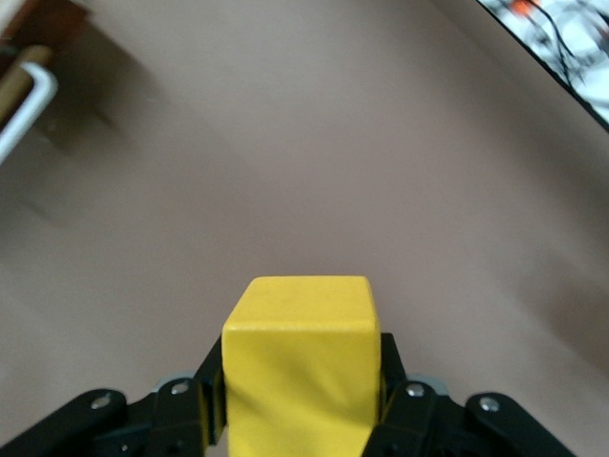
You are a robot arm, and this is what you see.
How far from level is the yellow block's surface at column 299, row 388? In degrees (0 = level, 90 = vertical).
1°

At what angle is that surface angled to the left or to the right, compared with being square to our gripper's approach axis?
to the left by 1°

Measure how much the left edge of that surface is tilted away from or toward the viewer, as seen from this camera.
away from the viewer by 6°

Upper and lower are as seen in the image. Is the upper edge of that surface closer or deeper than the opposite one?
closer

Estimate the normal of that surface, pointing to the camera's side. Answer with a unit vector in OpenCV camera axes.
(-0.08, 0.16, -0.98)

